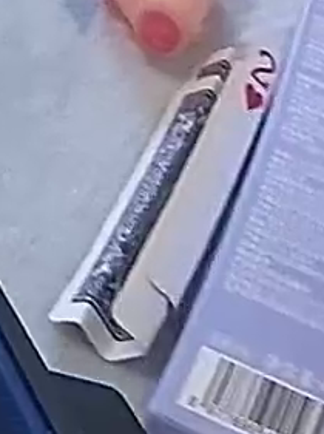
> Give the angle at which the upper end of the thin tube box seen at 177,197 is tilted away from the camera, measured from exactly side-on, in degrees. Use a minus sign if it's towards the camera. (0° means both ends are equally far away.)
36
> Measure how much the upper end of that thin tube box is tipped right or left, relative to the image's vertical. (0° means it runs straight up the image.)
right by 27 degrees
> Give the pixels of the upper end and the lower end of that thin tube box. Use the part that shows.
252,37 and 91,353
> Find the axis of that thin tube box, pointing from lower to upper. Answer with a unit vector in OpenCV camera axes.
(0.39, -0.74, 0.55)
